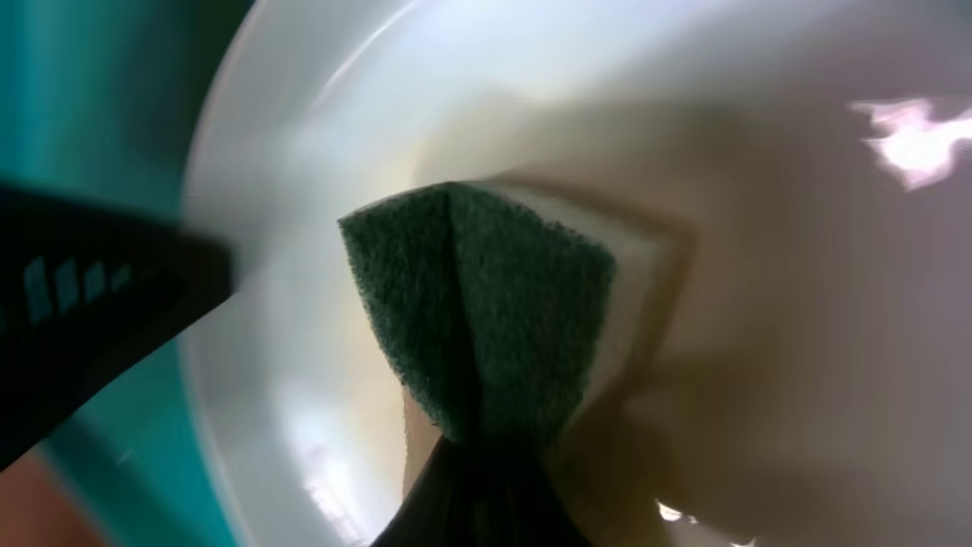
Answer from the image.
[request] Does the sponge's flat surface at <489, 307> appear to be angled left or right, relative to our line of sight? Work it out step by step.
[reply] Normal (right, down, forward): x=-0.15, y=-0.08, z=-0.98
Result: left
